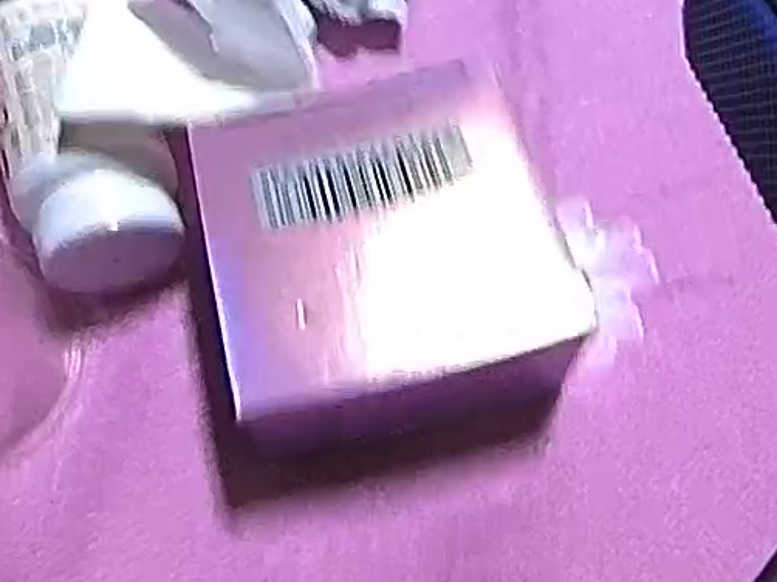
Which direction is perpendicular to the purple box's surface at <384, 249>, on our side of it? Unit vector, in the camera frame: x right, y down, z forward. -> x=0.00, y=-0.35, z=-0.94
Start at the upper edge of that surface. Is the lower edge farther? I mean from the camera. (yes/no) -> No
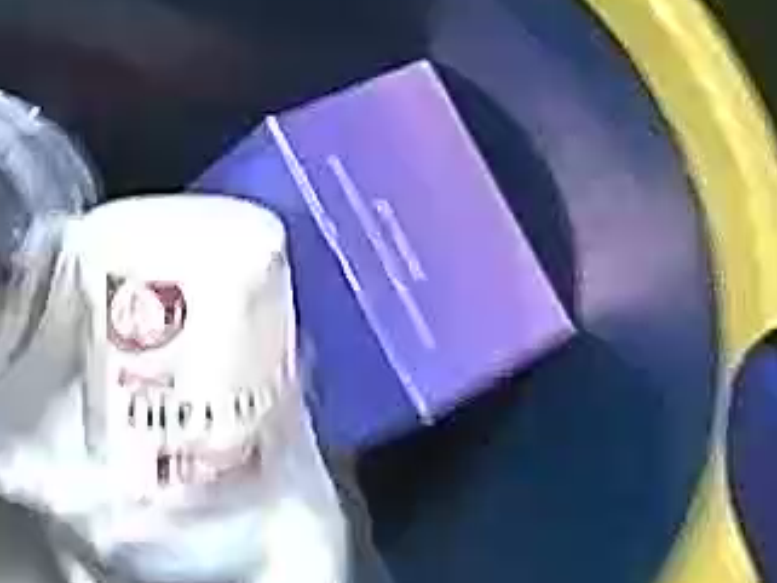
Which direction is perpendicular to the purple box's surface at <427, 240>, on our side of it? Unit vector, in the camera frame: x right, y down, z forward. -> x=0.50, y=-0.30, z=-0.81
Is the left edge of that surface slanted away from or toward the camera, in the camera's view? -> Toward
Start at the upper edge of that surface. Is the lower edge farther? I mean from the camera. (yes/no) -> No
